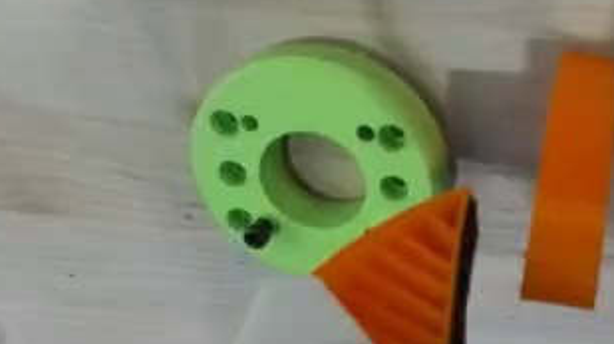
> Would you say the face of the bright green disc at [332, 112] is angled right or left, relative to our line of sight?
left
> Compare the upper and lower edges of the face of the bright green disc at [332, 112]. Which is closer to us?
the upper edge
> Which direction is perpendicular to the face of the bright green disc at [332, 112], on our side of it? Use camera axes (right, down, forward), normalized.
(-0.37, 0.44, -0.82)
